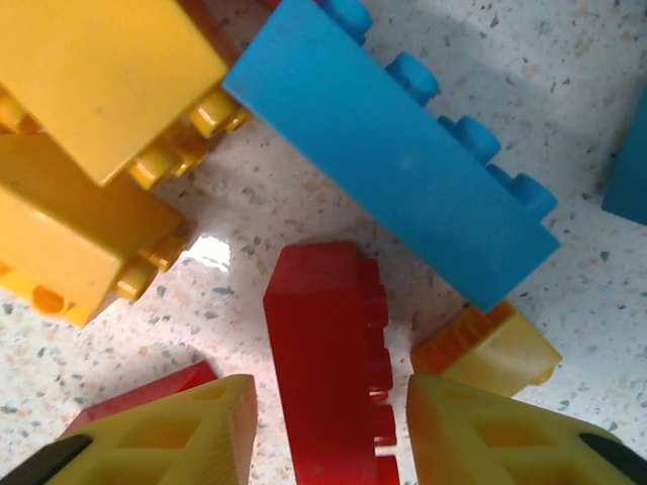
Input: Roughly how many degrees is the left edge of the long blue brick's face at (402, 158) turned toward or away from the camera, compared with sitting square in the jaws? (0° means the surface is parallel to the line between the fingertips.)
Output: away by 1°
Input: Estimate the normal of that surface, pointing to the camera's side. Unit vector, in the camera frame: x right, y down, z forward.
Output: x=-0.02, y=0.32, z=-0.95
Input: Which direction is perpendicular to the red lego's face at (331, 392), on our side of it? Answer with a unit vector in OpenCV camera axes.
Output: x=-0.05, y=0.30, z=-0.95
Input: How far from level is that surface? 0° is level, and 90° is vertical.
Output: 1°
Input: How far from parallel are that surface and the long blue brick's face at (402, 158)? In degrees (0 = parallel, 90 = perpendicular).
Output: 2°
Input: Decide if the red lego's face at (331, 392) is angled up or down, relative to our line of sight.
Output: down
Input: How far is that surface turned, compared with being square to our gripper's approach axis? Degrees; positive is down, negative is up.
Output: -8
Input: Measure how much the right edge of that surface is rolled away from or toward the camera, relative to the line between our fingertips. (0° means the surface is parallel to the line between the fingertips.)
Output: toward by 2°
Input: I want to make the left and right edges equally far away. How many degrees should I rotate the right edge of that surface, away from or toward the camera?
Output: turn it away from the camera by 2°
